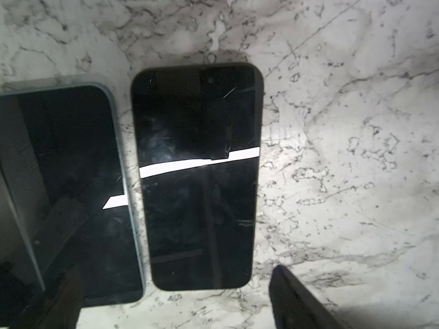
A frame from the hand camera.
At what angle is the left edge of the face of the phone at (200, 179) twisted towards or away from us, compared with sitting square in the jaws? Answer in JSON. {"direction": "away", "degrees": 1}
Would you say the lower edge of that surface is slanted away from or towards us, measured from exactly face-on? Away.
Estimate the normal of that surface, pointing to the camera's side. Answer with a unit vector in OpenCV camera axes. x=0.17, y=0.42, z=-0.89
